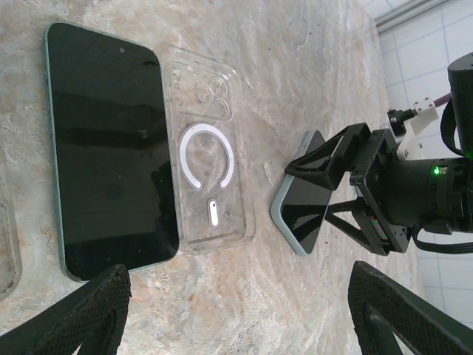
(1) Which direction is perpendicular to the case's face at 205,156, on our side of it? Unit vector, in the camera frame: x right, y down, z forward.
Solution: (0.71, -0.16, -0.69)
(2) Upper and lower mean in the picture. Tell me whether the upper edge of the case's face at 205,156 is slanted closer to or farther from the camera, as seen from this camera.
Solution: farther
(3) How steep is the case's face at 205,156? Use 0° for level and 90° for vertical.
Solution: 0°
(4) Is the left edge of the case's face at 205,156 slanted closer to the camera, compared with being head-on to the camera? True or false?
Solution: true
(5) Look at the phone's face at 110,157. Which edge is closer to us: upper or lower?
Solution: lower
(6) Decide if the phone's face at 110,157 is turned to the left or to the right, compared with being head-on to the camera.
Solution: right
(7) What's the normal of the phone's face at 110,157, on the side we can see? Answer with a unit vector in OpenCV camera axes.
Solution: (0.70, -0.14, -0.70)
